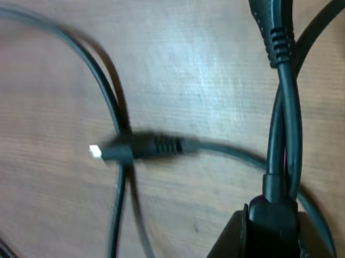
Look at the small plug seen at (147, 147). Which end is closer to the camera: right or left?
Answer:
right
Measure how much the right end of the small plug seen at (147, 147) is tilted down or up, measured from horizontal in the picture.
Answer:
up by 4°
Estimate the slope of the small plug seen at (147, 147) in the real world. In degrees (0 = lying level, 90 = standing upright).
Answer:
8°
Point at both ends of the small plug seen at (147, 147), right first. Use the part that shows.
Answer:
(198, 143) and (89, 151)
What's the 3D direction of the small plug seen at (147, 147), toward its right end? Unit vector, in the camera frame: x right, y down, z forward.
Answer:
x=0.86, y=-0.08, z=-0.51
